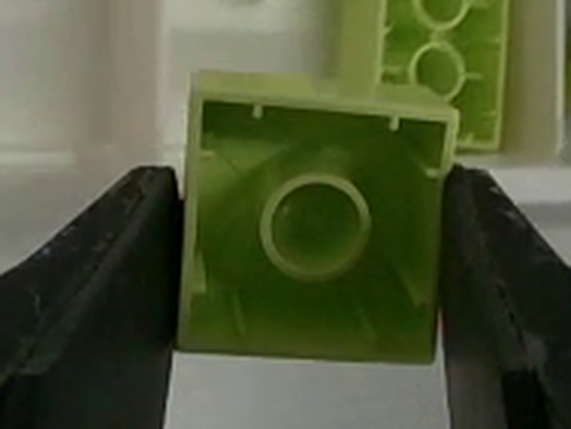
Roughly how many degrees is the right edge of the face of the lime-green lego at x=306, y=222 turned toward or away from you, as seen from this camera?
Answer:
1° away.
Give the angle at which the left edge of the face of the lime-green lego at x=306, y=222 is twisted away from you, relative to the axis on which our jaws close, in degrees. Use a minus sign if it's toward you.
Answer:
-5
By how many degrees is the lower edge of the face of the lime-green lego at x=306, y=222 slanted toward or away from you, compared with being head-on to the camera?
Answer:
8° away.
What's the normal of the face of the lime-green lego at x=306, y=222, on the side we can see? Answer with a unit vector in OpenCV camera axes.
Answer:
(0.01, 0.13, -0.99)
